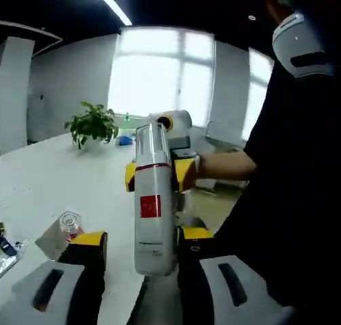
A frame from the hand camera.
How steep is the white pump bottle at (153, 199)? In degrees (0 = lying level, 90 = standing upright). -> 47°
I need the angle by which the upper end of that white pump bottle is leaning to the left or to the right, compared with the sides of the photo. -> 1° left
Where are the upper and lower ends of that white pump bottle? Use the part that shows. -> (150, 122) and (152, 275)
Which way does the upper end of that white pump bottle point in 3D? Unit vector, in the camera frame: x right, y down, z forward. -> [-0.08, -0.94, 0.32]
